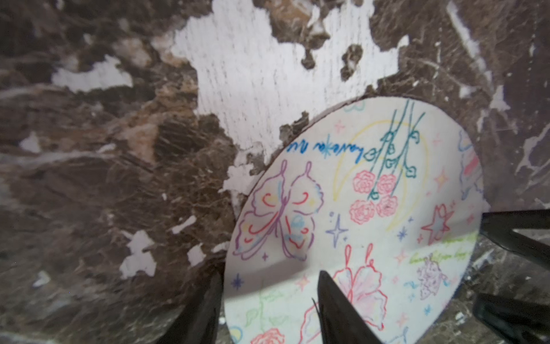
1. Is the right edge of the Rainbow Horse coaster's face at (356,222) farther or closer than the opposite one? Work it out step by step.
Normal (right, down, forward): x=0.26, y=0.27, z=-0.93
Result: farther
